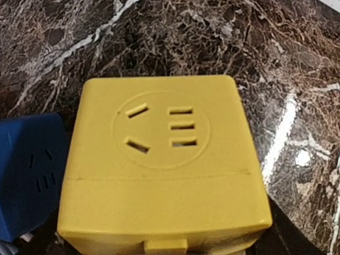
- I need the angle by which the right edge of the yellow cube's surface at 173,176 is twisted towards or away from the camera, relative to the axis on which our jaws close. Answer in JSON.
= {"direction": "away", "degrees": 2}
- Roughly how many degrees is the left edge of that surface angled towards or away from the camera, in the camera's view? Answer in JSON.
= {"direction": "towards", "degrees": 2}
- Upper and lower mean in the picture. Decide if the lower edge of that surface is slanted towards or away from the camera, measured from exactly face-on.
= Towards
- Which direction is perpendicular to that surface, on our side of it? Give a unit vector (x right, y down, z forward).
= (0.02, -0.61, -0.79)
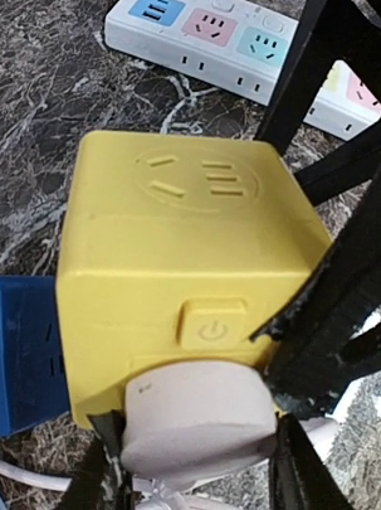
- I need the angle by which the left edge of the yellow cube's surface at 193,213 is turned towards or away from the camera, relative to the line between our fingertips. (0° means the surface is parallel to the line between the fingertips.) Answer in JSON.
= {"direction": "towards", "degrees": 11}
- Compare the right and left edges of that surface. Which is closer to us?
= The left edge
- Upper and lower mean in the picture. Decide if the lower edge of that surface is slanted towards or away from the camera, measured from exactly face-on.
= Towards
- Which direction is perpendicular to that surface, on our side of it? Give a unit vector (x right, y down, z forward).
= (0.15, -0.72, -0.67)
